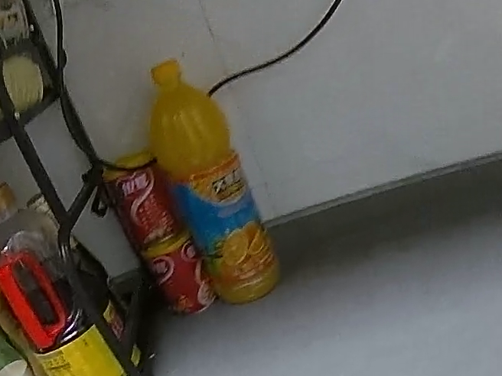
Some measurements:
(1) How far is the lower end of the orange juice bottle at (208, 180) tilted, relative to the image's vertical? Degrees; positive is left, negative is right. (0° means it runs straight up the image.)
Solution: -21
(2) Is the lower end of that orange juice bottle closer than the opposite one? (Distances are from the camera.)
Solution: no
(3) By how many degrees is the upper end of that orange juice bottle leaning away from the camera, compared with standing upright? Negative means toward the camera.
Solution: 5
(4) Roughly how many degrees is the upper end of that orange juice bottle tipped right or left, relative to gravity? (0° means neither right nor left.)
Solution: right by 1°
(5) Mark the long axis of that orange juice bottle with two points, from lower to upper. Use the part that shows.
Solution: (254, 299) and (164, 61)
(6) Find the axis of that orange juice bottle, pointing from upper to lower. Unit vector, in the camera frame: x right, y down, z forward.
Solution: [0.32, 0.91, 0.28]
